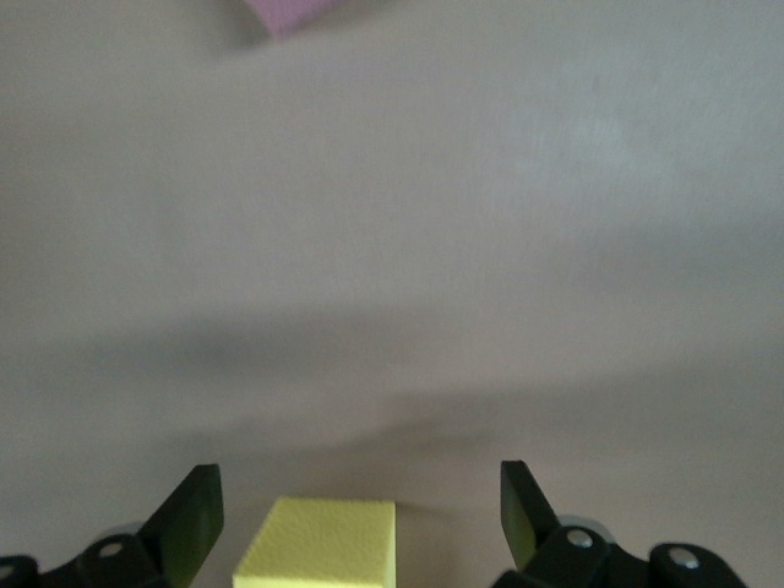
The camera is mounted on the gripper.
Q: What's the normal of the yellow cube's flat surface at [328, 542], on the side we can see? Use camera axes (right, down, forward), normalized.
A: x=0.03, y=-1.00, z=-0.02
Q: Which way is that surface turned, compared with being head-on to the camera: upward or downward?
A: upward
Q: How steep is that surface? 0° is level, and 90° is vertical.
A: 85 degrees
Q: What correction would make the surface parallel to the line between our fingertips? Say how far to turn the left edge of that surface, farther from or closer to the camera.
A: turn it farther from the camera by 3 degrees
